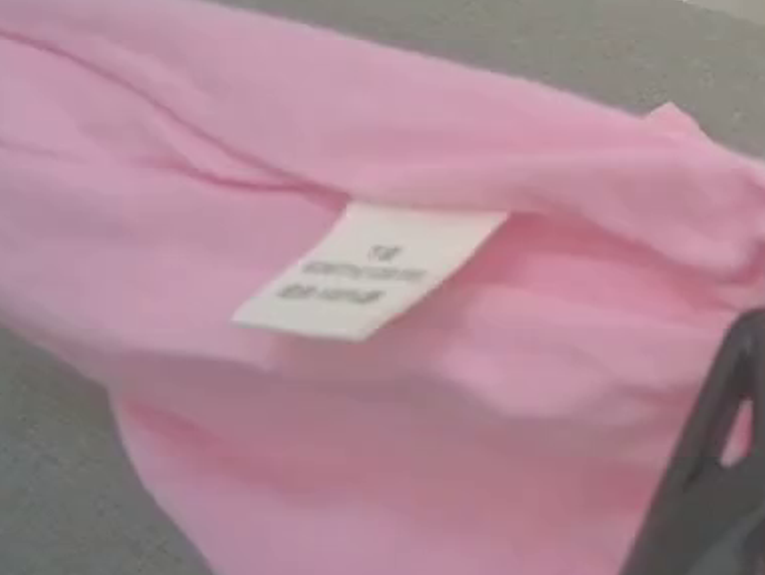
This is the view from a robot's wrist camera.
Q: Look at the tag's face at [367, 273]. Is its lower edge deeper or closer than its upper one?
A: Closer
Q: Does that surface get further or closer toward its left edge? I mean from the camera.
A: Further
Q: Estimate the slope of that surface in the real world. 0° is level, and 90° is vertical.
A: 12 deg
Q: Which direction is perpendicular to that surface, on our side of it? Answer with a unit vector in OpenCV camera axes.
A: [-0.43, -0.53, -0.73]
